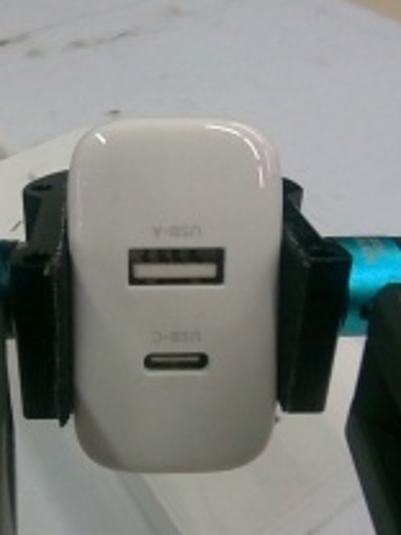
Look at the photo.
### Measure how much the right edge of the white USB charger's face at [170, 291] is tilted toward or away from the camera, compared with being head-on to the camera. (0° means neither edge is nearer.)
away from the camera by 4°

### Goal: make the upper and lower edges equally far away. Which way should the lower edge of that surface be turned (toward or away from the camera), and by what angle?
turn it toward the camera by 10°

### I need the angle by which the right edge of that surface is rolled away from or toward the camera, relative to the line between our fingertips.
toward the camera by 2°

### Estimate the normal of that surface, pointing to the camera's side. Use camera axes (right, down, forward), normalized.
[0.12, 0.12, -0.99]

